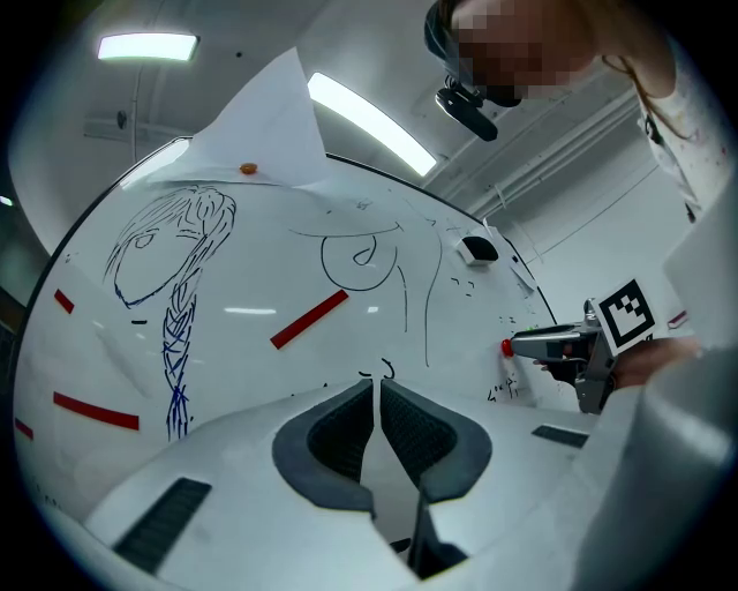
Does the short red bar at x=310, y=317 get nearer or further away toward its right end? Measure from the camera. further away
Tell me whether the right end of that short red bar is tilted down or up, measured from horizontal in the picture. up
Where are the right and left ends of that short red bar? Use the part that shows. x=345, y=292 and x=274, y=345
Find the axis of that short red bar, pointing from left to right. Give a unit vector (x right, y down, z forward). x=0.60, y=-0.51, z=0.62
